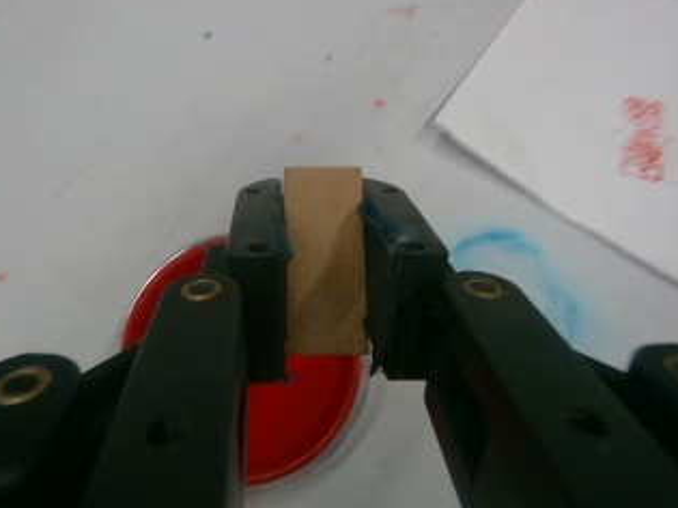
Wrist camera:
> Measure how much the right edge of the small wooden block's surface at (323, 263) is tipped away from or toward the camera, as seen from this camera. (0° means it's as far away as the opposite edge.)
4 degrees away from the camera
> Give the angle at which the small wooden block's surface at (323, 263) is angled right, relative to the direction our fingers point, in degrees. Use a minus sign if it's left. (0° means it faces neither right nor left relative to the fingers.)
0
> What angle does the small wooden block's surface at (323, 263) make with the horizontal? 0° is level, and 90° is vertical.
15 degrees
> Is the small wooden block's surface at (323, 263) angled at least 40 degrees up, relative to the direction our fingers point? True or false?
False
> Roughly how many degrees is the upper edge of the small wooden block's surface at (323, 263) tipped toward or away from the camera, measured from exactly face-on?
2 degrees toward the camera
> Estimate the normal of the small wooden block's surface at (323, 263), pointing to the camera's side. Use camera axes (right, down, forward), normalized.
x=0.09, y=0.01, z=-1.00
